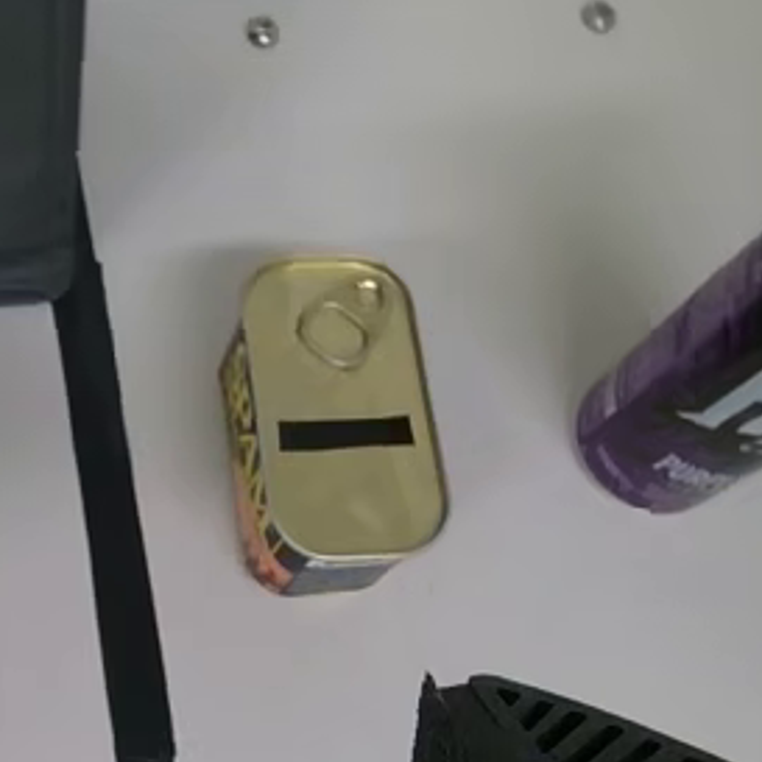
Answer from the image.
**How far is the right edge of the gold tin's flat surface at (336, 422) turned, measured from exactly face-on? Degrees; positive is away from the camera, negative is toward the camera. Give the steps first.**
Normal (right, down, forward): (0.30, -0.42, -0.86)
Result: 17

